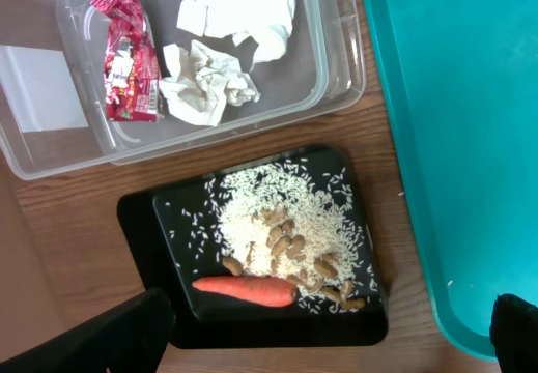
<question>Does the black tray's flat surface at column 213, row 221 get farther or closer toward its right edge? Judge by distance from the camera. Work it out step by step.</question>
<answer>Normal (right, down, forward): [-0.49, 0.23, -0.84]
Result: closer</answer>
